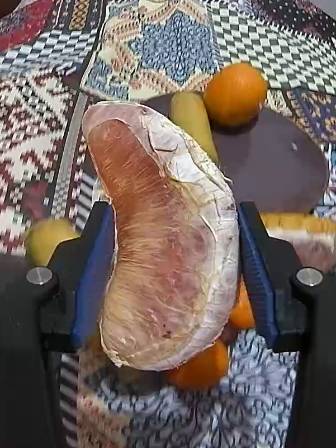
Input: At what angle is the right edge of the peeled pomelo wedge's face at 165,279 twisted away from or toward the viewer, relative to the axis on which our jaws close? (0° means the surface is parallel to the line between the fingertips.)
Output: Toward the viewer by 27°
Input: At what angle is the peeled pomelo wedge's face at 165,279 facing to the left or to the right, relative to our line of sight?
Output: To the left by 28°
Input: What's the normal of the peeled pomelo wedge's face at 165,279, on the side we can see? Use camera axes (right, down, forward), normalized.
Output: [-0.46, -0.13, -0.88]
